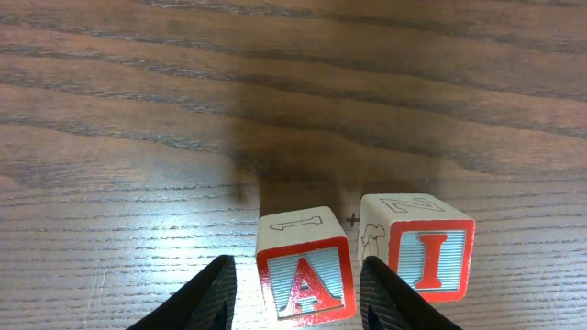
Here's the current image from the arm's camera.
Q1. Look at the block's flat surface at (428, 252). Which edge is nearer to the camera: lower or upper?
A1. Upper.

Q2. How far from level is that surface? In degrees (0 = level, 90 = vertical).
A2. 3°.

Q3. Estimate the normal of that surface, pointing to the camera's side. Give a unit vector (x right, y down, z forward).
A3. x=0.05, y=0.15, z=-0.99

